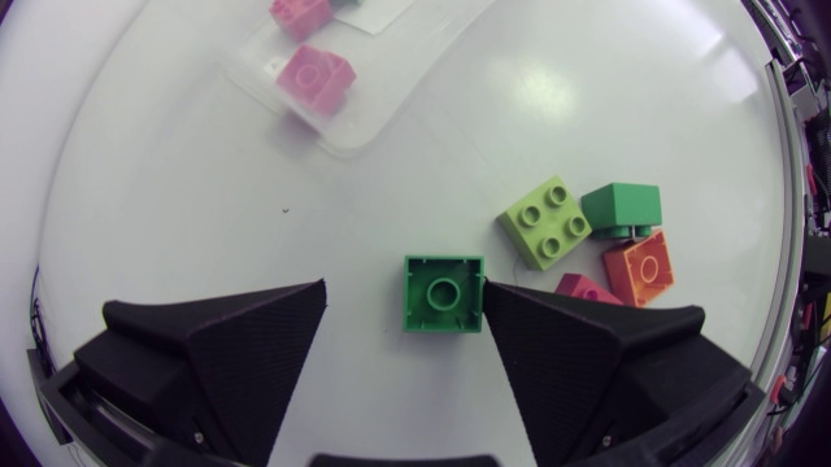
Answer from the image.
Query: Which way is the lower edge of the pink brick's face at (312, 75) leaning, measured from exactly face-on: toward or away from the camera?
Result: Toward the camera
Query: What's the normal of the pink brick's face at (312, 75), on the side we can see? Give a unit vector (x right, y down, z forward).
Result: x=-0.01, y=-0.08, z=-1.00
